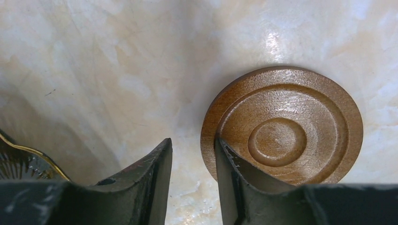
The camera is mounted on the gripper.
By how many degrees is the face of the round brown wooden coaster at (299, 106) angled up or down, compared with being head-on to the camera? down by 21°
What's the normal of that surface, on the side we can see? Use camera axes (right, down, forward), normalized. [-0.13, 0.37, -0.92]
